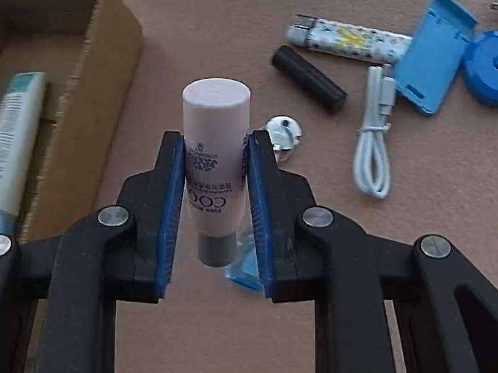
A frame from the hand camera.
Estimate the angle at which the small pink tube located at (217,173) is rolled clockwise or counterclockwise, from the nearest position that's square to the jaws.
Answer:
1 degree counterclockwise.
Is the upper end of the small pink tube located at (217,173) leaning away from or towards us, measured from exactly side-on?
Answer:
Towards us.
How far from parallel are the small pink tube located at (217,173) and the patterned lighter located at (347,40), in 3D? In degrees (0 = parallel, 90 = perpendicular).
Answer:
83 degrees.
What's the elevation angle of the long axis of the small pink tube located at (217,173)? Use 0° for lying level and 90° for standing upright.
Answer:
41 degrees.
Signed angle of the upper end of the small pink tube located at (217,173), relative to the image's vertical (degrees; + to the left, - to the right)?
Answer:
0
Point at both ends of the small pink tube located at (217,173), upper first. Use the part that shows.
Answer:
(216,77) and (217,267)
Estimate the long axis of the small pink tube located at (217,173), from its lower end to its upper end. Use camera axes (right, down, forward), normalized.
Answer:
[0.03, -0.85, -0.52]
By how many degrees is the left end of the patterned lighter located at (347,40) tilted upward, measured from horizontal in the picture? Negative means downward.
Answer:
11
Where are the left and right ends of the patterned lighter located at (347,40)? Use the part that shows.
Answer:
(286,28) and (408,53)
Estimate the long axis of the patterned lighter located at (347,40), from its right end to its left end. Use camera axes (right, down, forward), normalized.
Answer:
[-0.91, -0.32, 0.25]
